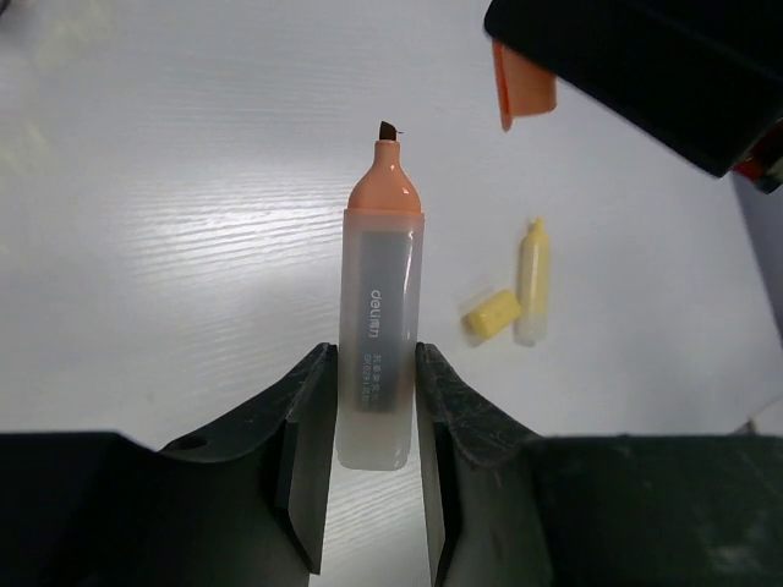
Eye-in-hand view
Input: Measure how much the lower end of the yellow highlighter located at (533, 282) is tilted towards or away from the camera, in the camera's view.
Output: Towards by 21 deg.
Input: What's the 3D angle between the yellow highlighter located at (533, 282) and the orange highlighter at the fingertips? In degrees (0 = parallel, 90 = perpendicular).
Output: 22 deg.
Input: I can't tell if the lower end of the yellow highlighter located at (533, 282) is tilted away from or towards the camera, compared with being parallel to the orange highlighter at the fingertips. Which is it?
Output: Towards.
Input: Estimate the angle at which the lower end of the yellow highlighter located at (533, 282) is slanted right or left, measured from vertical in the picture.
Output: Left by 2 deg.
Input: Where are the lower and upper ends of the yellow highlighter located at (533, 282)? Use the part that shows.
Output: (531, 345) and (536, 218)
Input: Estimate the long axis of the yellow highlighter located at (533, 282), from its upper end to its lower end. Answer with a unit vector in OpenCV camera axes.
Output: x=-0.12, y=0.95, z=-0.30
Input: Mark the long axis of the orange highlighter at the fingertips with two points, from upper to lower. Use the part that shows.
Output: (390, 123) and (371, 470)
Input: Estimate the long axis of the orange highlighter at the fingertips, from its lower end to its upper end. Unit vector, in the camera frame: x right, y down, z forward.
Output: x=0.06, y=-1.00, z=-0.08
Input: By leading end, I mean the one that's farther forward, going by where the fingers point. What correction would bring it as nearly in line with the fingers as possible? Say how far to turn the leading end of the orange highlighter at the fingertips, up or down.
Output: Turn it down by 44 deg.
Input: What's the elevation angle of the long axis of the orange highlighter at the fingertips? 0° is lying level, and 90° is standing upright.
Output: 17 deg.
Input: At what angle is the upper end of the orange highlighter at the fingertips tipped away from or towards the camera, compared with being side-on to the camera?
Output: Towards by 6 deg.
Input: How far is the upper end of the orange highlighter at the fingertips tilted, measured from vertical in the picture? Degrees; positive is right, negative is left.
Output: 3
